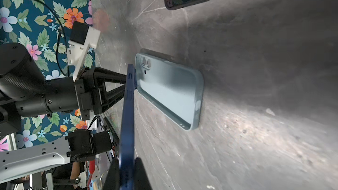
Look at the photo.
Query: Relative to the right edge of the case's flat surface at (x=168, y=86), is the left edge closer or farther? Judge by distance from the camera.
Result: Farther.
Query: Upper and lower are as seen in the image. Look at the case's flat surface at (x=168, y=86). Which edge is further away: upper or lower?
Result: Lower.
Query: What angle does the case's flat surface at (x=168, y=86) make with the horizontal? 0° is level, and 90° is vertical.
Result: 3 deg.
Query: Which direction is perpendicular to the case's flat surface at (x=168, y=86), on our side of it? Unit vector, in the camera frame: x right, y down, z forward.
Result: [-0.79, 0.22, -0.57]
